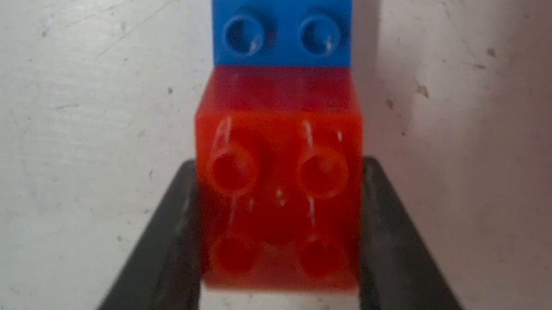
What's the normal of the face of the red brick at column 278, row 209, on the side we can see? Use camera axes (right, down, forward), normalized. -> x=-0.01, y=0.45, z=-0.89
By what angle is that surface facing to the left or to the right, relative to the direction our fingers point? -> 1 deg right
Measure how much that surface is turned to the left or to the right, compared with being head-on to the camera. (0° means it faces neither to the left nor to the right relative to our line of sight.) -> 0 deg
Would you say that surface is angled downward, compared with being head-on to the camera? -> yep
